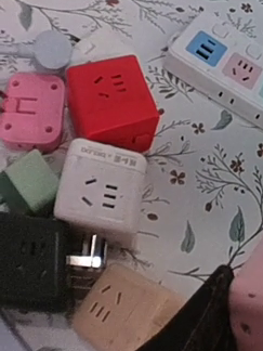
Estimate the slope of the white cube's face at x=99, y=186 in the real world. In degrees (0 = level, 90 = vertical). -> 1 deg.
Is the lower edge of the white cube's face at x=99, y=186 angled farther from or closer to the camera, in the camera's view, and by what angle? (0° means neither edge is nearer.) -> Closer by 19 deg.
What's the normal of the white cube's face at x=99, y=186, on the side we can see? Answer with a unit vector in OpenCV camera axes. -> x=0.08, y=-0.35, z=-0.93
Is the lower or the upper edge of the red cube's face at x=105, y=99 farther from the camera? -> Upper.
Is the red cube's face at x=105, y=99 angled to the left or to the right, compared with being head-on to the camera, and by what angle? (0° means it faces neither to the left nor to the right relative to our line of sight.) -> Right by 4 deg.
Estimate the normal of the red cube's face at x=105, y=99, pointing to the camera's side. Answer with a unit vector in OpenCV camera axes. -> x=0.08, y=-0.38, z=-0.92
